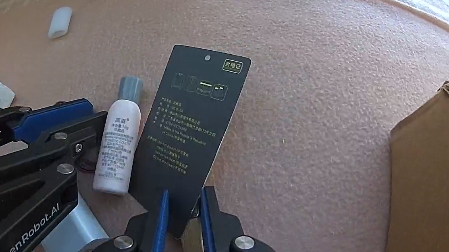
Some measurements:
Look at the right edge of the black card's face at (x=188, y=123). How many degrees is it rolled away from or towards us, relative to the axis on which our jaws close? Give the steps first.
Normal (right, down, forward): (-0.28, -0.20, -0.94)
Line between the fingertips: (0.99, 0.00, 0.17)
Result: 26 deg towards

